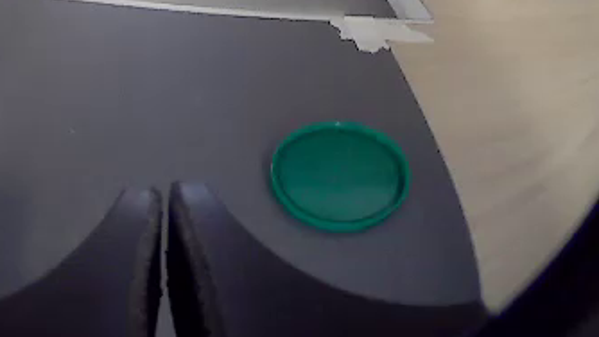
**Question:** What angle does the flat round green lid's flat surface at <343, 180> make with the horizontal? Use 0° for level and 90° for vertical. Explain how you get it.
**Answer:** Normal (right, down, forward): x=0.25, y=-0.62, z=-0.74
Up: x=0.26, y=-0.64, z=-0.72
Result: 2 deg

